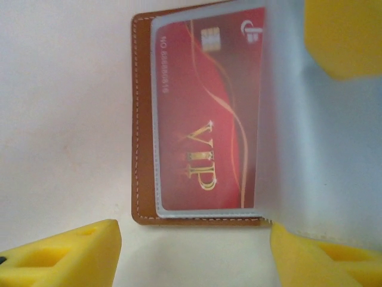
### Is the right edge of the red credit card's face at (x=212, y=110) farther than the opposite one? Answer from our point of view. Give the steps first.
Normal (right, down, forward): [-0.26, -0.08, -0.96]
Result: No

